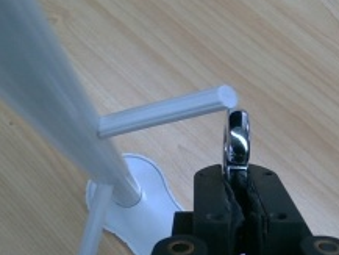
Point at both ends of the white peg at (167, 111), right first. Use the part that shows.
(236, 95) and (97, 128)

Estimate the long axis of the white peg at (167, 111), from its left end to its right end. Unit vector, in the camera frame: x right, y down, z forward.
x=0.82, y=-0.17, z=-0.55

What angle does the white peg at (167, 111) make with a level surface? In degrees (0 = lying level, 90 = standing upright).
32°

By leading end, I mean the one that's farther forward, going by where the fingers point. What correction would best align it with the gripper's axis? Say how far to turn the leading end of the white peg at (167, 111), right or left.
turn it right by 64°

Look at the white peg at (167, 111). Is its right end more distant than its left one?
nope

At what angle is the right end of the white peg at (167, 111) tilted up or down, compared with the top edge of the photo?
up by 13°

